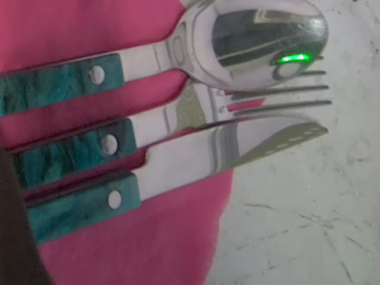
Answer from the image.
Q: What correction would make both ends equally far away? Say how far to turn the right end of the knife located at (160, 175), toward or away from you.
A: turn it toward me by 43°
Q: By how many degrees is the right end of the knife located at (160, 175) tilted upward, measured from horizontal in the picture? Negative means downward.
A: 23
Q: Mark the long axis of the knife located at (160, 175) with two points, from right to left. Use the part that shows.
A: (311, 110) and (31, 230)
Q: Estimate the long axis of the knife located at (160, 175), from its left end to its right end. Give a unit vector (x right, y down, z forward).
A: x=0.66, y=-0.33, z=0.68
